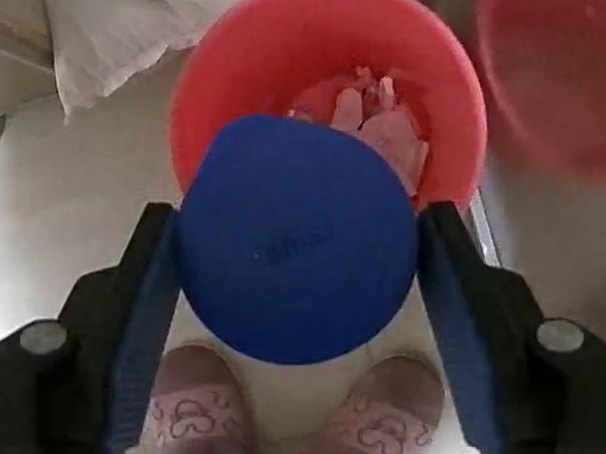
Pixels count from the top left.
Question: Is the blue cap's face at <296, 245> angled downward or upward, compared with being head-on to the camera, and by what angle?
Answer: up by 2°

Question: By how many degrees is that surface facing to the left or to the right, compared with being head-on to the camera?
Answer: left by 8°

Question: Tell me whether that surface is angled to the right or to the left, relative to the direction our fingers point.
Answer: left

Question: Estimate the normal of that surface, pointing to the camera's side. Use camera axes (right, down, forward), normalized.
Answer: [-0.13, -0.06, -0.99]

